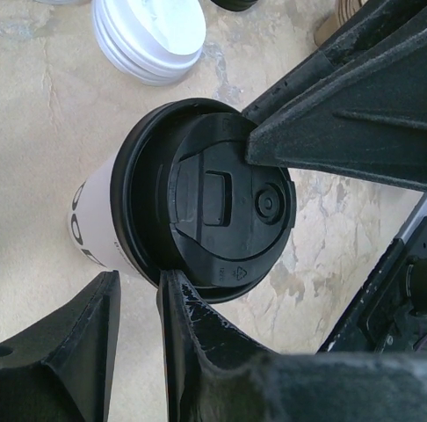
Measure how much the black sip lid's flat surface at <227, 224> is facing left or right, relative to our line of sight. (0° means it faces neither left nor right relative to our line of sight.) 40 degrees right
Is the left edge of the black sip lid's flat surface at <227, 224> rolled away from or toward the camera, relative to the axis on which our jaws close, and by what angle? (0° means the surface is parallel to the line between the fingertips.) 30 degrees toward the camera
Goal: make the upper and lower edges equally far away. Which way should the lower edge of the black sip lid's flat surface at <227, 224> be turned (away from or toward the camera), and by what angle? turn it 2 degrees away from the camera
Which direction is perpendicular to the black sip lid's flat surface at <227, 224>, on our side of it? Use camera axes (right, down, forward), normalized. (0.62, -0.06, -0.78)
